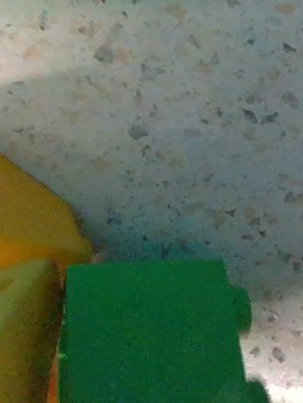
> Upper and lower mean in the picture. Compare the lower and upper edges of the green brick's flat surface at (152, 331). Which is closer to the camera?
lower
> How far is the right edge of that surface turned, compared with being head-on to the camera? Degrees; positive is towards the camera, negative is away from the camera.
0
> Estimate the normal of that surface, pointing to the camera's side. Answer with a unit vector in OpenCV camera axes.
x=-0.01, y=-0.51, z=-0.86
